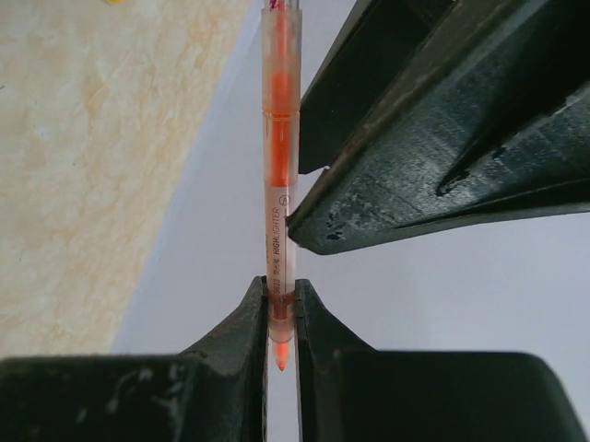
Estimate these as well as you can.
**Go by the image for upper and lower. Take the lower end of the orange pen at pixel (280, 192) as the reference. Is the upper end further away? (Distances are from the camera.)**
No.

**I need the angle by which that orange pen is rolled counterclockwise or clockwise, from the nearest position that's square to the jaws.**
0 deg.

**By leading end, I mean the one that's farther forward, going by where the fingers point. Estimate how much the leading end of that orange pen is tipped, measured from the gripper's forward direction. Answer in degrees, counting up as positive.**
73

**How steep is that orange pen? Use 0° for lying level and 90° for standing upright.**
18 deg.

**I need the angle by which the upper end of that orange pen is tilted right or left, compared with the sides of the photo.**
0 deg.

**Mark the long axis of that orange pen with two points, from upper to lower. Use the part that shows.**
(280, 0) and (281, 370)

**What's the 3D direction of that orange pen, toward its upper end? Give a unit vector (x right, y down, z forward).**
x=0.02, y=-0.84, z=-0.54

